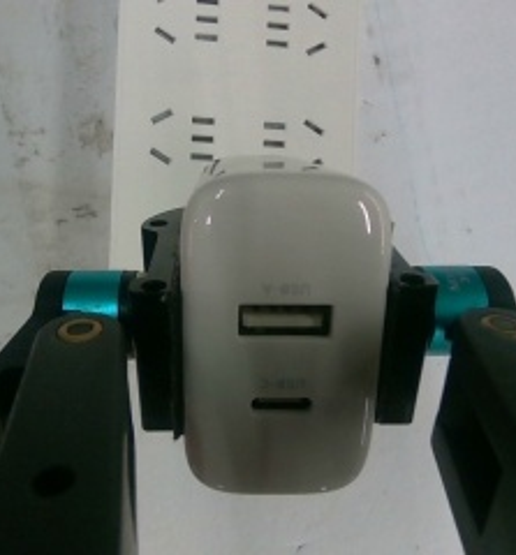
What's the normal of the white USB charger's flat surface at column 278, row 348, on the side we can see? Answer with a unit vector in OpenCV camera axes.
[0.05, 0.23, -0.97]
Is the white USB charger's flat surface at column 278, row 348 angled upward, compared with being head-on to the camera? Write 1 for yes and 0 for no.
0
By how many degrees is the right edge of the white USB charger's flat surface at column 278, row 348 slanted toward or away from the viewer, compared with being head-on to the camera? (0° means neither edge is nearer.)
Away by 6°
